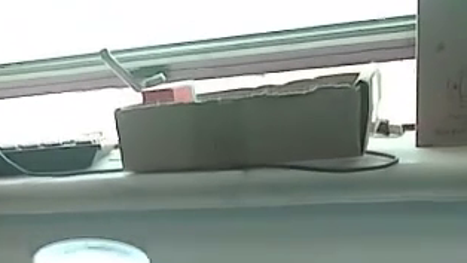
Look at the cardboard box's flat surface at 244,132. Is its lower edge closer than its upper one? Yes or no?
No.
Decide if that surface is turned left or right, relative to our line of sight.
Left.
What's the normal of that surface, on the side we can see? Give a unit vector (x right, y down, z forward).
[-0.18, 0.14, -0.97]
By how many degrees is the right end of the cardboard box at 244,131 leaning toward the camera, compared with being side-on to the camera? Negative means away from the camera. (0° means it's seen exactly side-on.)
11
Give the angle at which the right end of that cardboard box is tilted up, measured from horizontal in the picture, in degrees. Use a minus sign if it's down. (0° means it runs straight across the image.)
8
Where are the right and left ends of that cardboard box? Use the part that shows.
379,112 and 119,148
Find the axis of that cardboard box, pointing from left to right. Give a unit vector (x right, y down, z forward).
[0.97, -0.12, -0.19]
